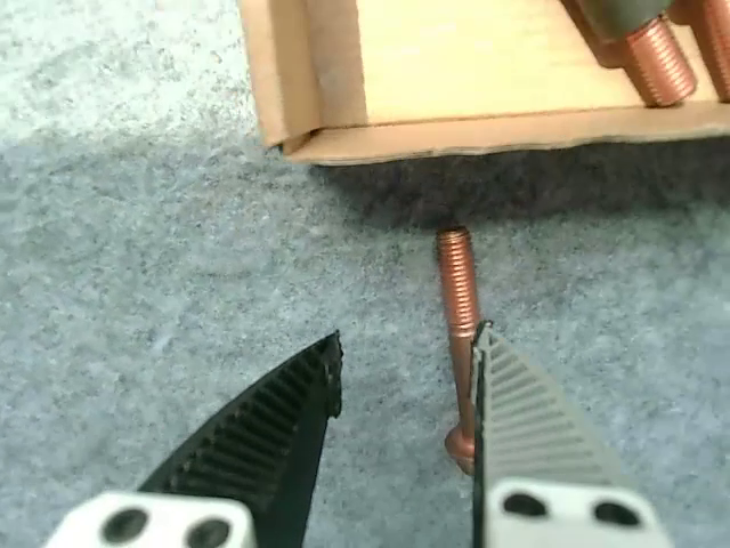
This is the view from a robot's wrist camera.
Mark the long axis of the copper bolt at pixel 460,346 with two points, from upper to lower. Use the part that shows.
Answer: 458,227 and 463,473
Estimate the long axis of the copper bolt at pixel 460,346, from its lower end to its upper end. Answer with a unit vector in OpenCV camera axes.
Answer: x=-0.06, y=-0.96, z=-0.27
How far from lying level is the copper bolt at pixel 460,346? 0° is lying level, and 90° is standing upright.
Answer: 1°
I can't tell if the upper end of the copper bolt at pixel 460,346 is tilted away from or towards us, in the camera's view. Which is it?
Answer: towards
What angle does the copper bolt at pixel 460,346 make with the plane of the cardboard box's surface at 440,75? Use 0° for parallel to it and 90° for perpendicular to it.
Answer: 1°
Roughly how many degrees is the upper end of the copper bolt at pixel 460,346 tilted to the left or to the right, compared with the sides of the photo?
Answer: left by 1°
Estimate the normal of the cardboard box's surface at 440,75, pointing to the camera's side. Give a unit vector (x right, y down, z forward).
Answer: x=0.02, y=0.24, z=-0.97
